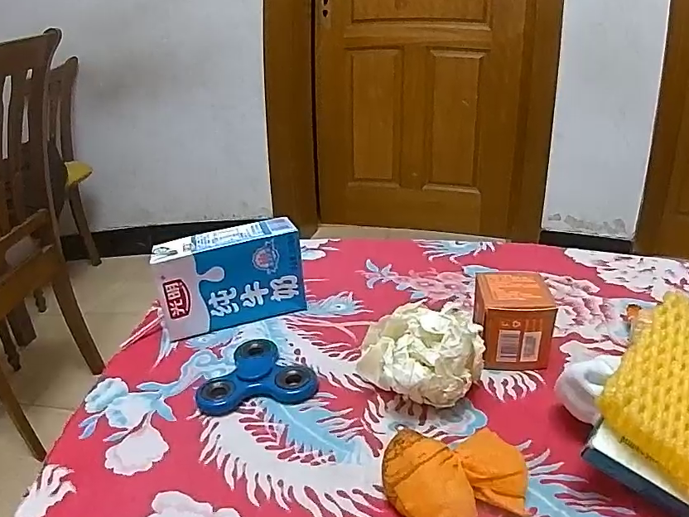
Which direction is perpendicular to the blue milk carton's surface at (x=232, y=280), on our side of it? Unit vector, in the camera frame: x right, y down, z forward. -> [0.29, 0.35, -0.89]
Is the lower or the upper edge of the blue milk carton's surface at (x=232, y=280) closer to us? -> Upper
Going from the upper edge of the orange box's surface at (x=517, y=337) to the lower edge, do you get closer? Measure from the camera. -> Nope
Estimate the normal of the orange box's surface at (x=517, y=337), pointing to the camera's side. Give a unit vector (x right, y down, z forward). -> [-0.09, 0.38, -0.92]
